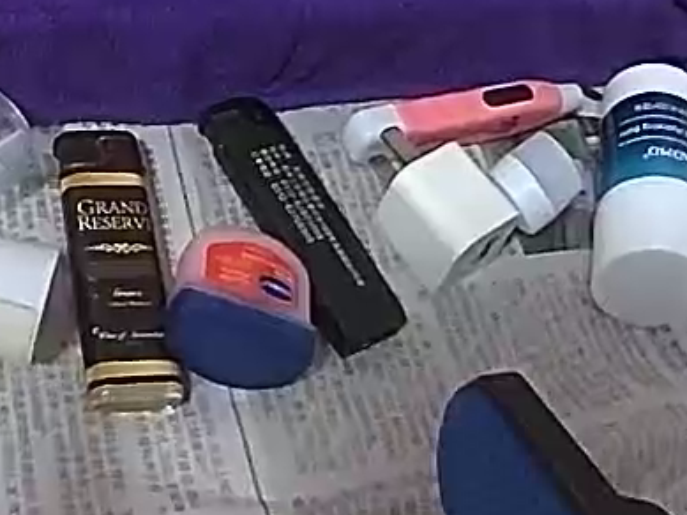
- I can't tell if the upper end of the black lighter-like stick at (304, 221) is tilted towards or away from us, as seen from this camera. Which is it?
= Away from us
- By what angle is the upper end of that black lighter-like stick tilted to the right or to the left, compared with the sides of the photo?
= To the left by 33°
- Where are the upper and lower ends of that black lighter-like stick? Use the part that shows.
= (222, 100) and (383, 343)
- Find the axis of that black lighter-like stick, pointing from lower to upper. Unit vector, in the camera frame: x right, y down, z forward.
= [-0.53, -0.79, 0.31]
